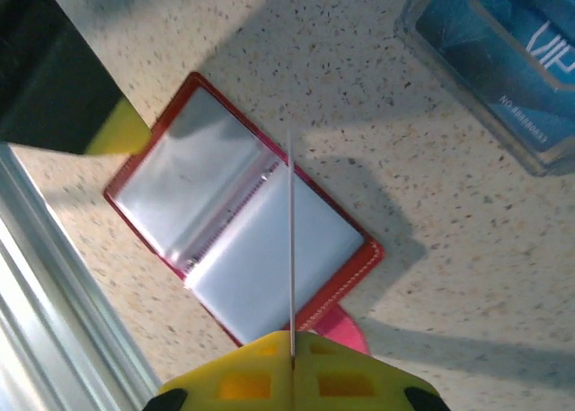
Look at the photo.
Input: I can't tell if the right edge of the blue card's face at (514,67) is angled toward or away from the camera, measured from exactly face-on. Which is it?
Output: Toward the camera
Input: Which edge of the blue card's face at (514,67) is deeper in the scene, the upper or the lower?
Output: The lower edge
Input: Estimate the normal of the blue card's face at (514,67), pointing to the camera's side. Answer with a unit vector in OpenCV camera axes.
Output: [-0.73, 0.46, -0.50]
